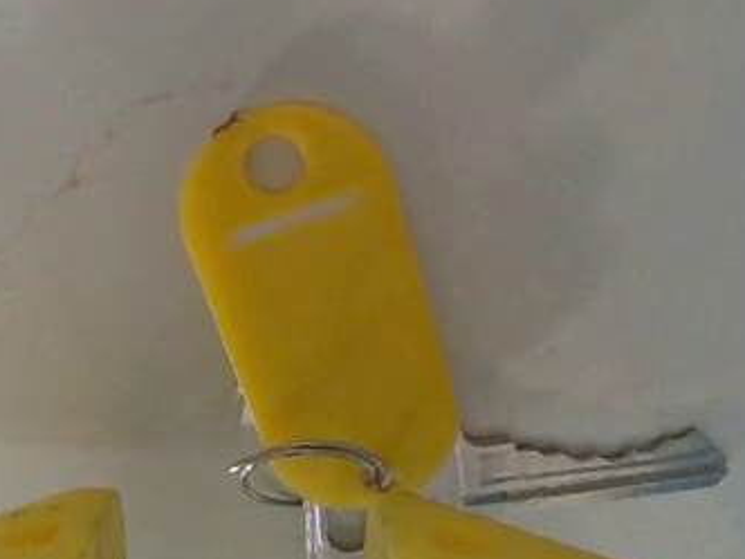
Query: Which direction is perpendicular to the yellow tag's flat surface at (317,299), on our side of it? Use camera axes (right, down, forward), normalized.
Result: x=0.23, y=0.34, z=-0.91
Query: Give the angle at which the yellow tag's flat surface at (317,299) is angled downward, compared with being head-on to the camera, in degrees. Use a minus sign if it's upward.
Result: 21
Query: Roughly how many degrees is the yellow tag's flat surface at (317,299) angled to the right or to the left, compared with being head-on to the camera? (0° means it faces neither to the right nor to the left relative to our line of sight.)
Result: To the right by 11 degrees.
